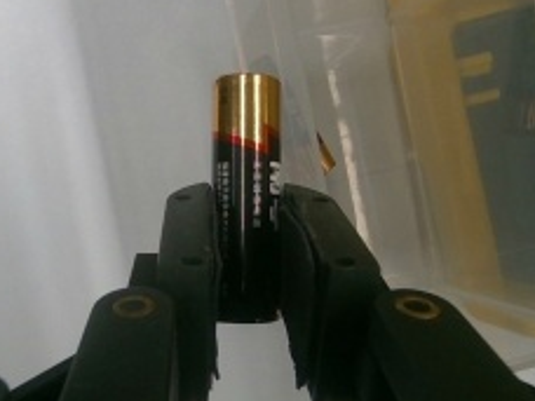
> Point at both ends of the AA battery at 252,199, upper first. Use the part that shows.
254,73 and 249,322
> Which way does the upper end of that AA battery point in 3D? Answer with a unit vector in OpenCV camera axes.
[0.02, -0.99, -0.11]
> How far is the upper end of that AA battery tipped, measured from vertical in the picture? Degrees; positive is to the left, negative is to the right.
-1
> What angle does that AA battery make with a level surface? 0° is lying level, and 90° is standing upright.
6°
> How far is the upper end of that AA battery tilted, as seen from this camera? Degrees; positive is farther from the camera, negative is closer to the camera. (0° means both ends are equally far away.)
-7
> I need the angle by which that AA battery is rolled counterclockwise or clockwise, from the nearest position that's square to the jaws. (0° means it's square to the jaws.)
0°
